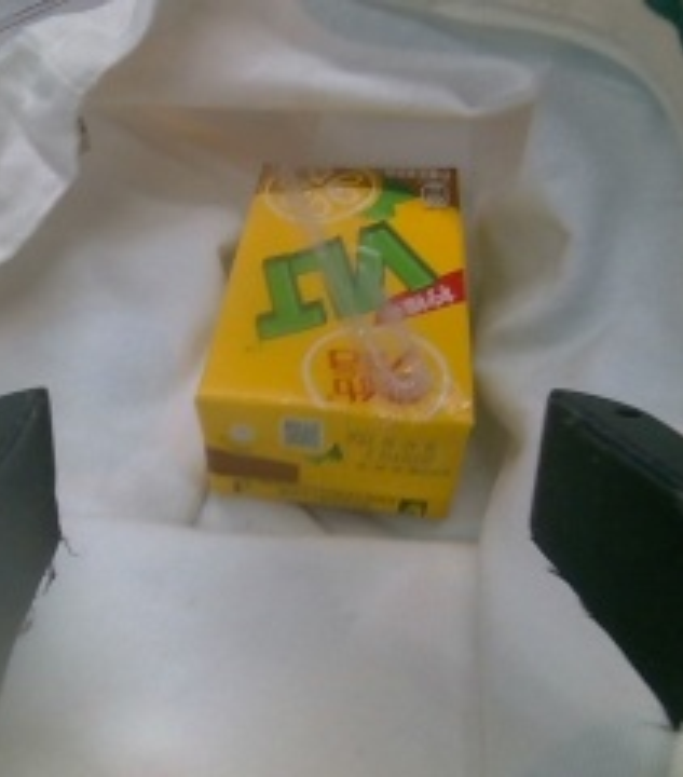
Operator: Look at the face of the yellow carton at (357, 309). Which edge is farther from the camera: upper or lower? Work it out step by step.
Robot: Normal (right, down, forward): x=0.04, y=-0.65, z=-0.76
Result: The upper edge.
